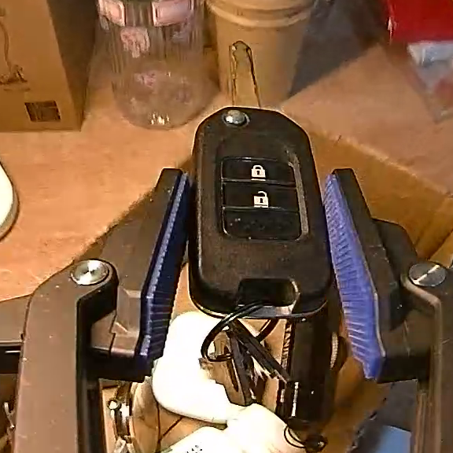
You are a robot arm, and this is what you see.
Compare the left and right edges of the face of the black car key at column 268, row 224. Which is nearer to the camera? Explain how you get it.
Normal (right, down, forward): [0.07, -0.54, -0.84]
Result: left
